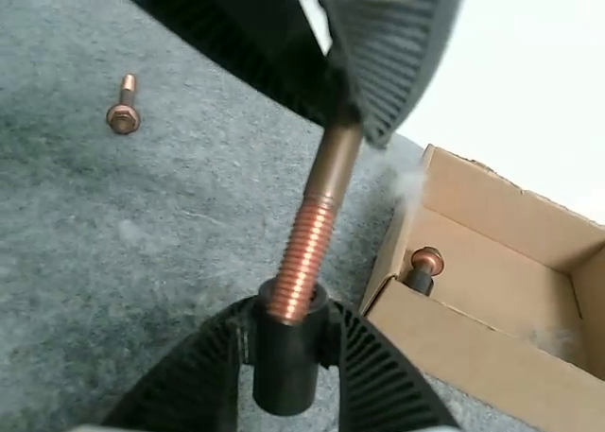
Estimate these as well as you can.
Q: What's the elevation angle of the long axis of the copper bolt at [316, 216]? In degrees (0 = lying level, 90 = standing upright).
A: 41 deg.
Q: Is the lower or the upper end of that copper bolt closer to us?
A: The lower end.
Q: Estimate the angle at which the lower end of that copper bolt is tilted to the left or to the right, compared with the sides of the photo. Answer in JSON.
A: {"direction": "left", "degrees": 18}
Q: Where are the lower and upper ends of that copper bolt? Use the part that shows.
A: [282, 323] and [351, 107]
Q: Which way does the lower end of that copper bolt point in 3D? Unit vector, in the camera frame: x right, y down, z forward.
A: [-0.31, 0.93, -0.19]
